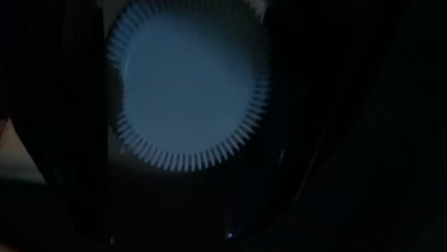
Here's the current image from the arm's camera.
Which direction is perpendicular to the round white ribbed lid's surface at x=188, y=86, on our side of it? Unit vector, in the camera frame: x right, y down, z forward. x=0.04, y=0.29, z=-0.96
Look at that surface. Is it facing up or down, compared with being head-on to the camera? Down
